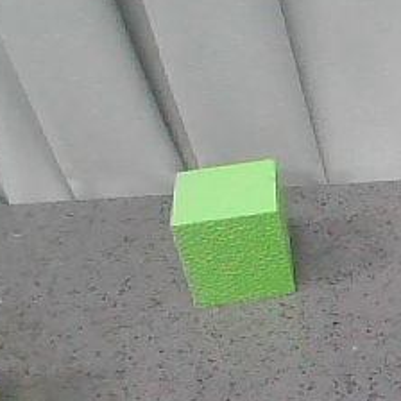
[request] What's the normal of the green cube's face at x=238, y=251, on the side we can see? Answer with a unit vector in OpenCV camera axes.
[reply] (-0.03, 0.53, -0.84)
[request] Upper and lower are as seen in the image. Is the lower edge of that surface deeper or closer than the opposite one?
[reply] deeper
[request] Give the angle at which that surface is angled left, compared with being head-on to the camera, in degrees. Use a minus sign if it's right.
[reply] 0
